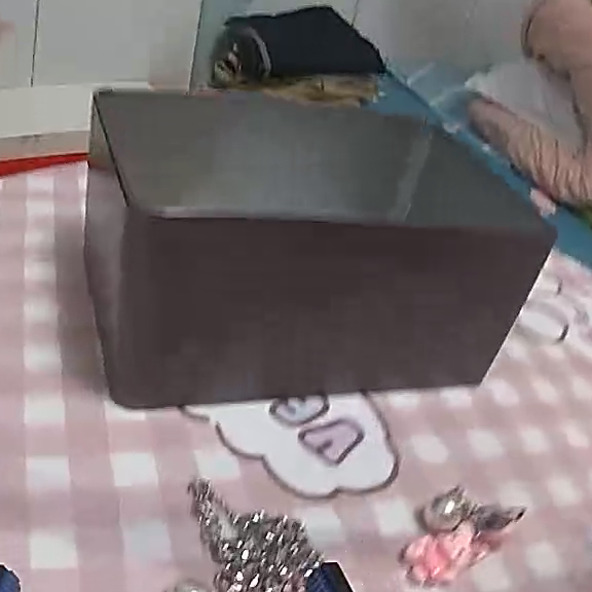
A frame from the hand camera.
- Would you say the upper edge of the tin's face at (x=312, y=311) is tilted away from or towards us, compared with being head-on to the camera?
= Towards
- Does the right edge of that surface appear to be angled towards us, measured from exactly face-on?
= No
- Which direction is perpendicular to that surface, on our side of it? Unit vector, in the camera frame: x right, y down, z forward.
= x=0.33, y=0.61, z=-0.72
